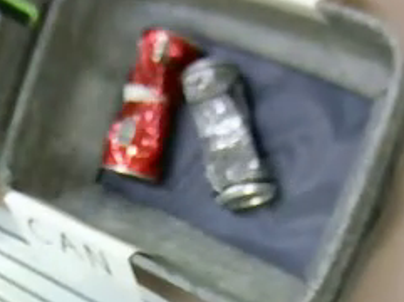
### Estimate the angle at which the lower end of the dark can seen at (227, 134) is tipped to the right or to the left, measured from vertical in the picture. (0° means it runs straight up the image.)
Right by 17°.

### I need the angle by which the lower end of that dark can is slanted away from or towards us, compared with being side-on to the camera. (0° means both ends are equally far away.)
Towards by 15°.

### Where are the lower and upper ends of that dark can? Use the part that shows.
(249, 209) and (203, 59)

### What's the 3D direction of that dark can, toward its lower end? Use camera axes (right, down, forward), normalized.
[0.26, 0.94, -0.24]

